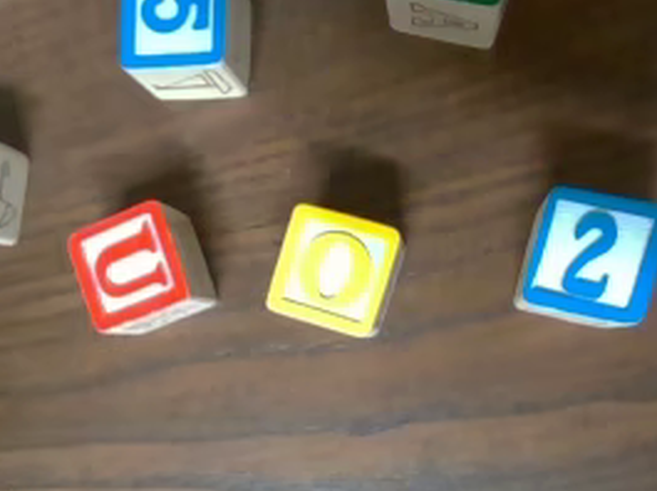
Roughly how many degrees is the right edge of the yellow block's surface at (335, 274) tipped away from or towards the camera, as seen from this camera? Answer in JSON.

{"direction": "towards", "degrees": 8}

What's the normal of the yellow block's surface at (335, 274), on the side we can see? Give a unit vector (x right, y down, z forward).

x=-0.15, y=-0.11, z=-0.98

